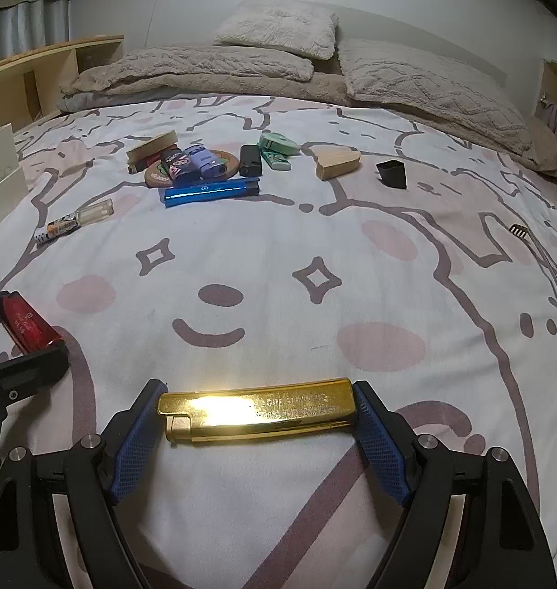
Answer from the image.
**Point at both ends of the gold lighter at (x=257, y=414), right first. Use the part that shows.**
(x=354, y=398) and (x=158, y=422)

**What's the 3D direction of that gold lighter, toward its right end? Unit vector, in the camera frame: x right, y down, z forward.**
x=0.98, y=-0.09, z=0.17

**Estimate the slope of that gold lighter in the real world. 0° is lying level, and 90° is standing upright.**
0 degrees

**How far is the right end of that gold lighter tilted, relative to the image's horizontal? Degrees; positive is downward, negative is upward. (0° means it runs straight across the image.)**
-7

